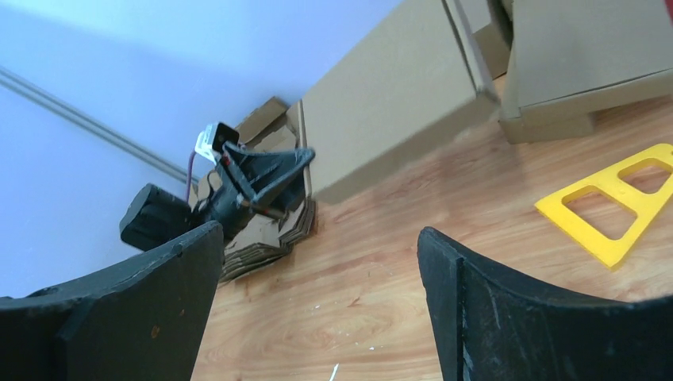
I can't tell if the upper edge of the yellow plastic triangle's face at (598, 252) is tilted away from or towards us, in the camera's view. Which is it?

away

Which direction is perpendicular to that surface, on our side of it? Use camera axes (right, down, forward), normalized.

x=-0.64, y=-0.47, z=-0.61

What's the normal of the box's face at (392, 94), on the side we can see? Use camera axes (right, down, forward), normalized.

x=-0.75, y=-0.17, z=-0.64

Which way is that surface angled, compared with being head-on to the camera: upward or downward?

up

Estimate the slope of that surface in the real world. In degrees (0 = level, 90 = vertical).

19°

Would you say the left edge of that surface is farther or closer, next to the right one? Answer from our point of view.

farther

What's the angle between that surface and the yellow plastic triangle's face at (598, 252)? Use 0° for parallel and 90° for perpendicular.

19°

